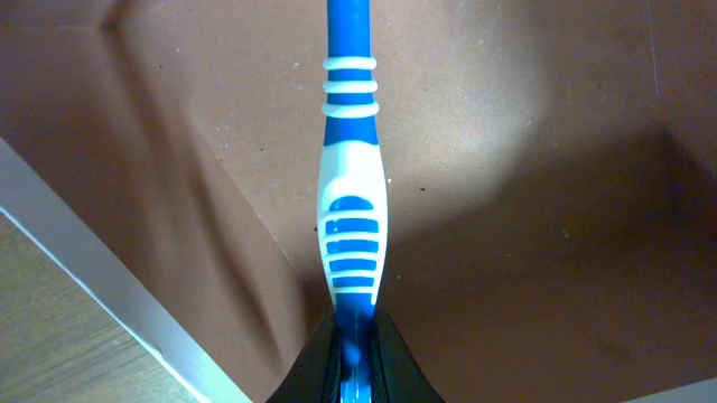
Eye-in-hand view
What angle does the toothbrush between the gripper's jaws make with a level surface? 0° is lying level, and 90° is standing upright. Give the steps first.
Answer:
Ends: lower <358, 401>; upper <345, 0>
Axis, upper to lower (right, down, forward): [0.03, 0.98, 0.19]
Up: [-0.01, 0.45, -0.89]
Result: 15°
